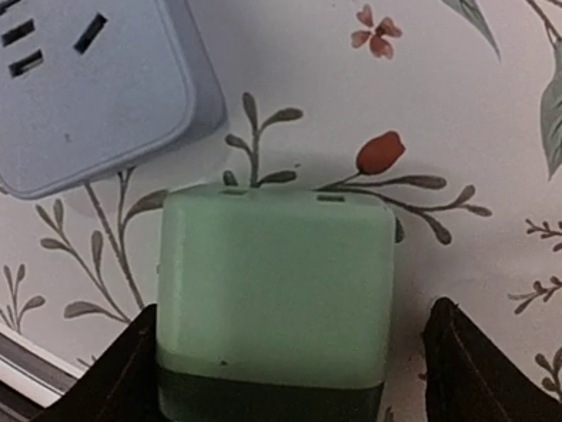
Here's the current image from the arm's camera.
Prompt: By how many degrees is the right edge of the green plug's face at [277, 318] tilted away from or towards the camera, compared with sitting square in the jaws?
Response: towards by 2 degrees

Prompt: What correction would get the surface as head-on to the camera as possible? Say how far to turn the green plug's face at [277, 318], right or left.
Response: turn it right by 4 degrees

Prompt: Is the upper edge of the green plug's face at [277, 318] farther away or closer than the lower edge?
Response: closer

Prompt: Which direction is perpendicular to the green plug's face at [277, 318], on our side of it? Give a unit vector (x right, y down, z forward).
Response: (-0.07, 0.13, -0.99)

